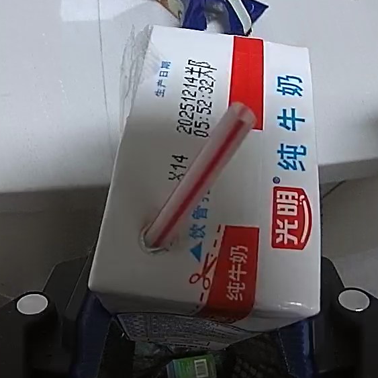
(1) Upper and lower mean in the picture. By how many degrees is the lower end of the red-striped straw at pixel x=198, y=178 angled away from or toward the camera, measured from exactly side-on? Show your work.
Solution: Ends: lower x=146, y=249; upper x=249, y=106
Axis, upper to lower (right, down, forward): [-0.58, 0.80, 0.12]
Result: away from the camera by 5 degrees
